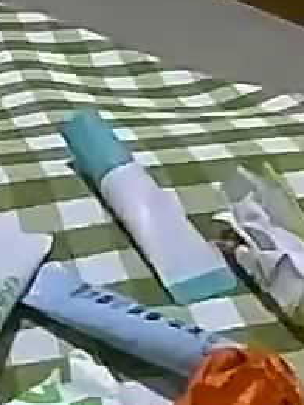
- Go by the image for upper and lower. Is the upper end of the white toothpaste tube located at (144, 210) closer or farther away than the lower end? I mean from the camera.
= Farther away
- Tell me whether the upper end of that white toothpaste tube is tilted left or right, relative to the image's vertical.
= Left
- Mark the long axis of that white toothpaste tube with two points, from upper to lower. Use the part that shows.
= (68, 117) and (218, 304)
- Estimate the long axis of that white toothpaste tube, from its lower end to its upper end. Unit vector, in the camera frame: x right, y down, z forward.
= [-0.53, -0.65, 0.54]
